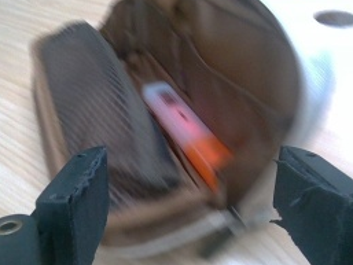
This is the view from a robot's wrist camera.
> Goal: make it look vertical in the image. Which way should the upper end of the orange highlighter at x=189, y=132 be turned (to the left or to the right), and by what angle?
turn it 37 deg right
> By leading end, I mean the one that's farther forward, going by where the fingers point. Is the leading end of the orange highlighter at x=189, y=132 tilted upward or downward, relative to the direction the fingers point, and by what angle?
25 deg up
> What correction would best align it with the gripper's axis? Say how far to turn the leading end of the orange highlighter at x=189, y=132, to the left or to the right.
turn it 25 deg right
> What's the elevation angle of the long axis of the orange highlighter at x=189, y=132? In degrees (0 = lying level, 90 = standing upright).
0 deg
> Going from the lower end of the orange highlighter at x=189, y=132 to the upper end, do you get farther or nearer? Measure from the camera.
farther
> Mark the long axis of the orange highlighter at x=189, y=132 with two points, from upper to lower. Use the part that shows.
x=150, y=81 and x=227, y=184
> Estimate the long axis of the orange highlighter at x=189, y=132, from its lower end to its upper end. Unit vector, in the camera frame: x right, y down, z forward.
x=-0.41, y=-0.59, z=0.70
